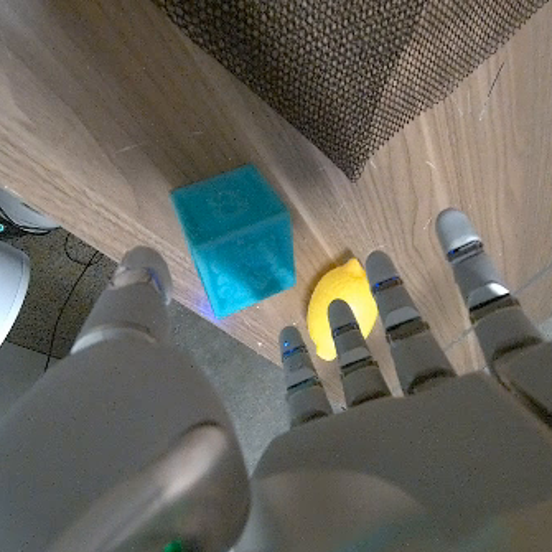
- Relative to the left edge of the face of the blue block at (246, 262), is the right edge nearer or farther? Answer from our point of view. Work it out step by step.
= Normal (right, down, forward): [0.41, 0.62, -0.67]
Result: Farther.
